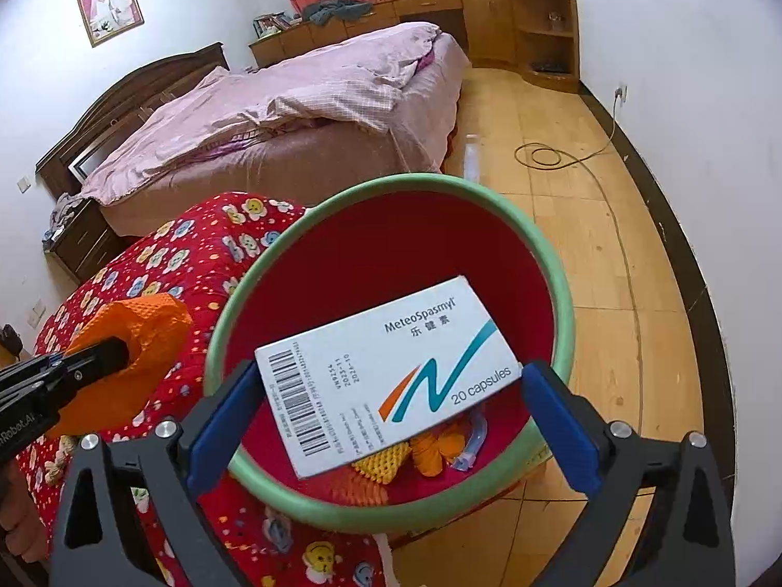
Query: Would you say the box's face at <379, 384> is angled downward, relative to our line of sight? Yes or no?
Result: no
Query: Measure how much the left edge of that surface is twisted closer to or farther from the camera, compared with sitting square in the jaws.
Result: closer by 5 degrees
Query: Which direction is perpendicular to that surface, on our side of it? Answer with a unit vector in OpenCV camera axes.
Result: (0.09, -0.47, -0.88)
